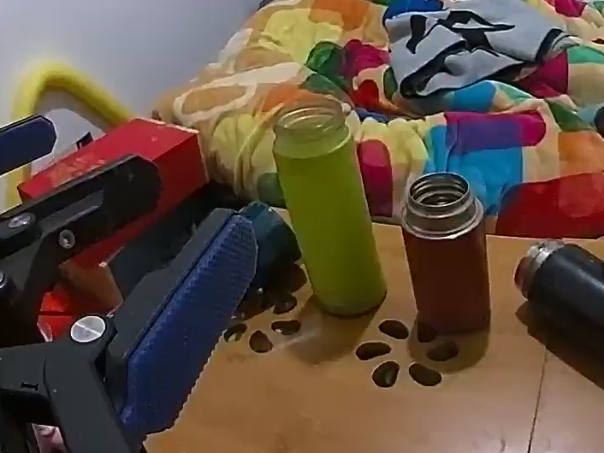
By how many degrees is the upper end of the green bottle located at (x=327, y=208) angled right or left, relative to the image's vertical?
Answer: Left by 13°
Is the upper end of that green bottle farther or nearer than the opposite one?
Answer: Nearer
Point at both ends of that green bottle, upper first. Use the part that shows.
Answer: (x=305, y=101) and (x=355, y=315)
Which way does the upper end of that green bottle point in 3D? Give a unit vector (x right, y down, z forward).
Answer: [-0.21, -0.81, -0.55]
